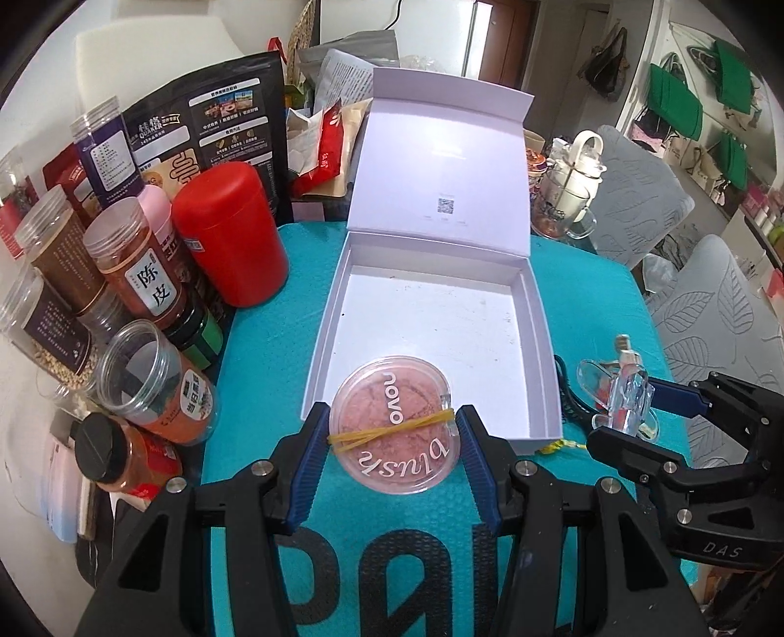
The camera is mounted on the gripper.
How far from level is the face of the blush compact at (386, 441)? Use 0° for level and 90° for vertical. 8°
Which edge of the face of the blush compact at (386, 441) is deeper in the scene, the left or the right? right
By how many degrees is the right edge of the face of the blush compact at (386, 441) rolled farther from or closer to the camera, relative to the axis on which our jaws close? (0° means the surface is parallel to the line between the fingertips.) 9° farther
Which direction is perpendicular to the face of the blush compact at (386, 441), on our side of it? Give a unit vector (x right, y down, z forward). x=0.18, y=-0.48, z=-0.86
